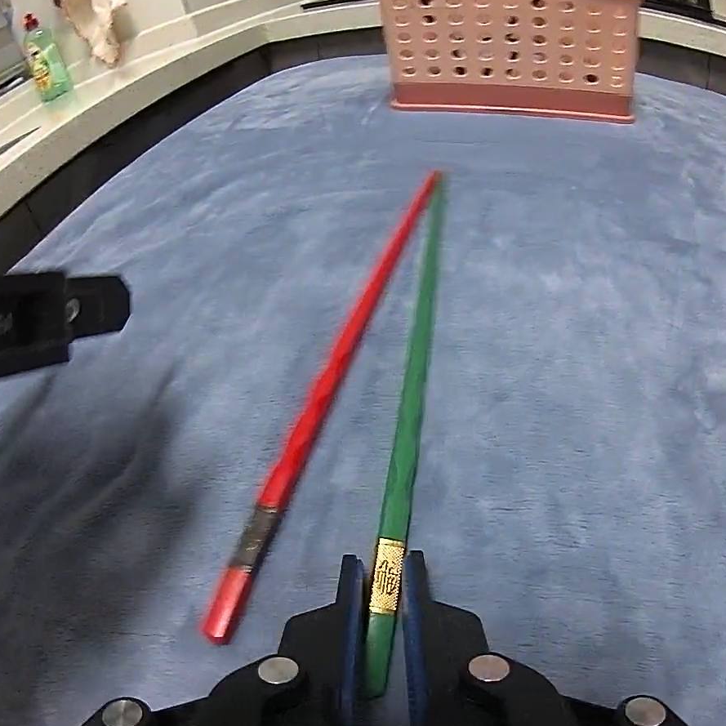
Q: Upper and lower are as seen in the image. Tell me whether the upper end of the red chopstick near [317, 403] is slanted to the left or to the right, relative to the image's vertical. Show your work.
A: Ends: upper [436, 171]; lower [212, 641]
Result: to the right
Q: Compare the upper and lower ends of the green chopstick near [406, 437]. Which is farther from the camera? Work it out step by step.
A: Ends: upper [441, 176]; lower [368, 697]
Axis, lower to upper (right, down, forward): x=0.16, y=-0.72, z=0.67
Result: the upper end
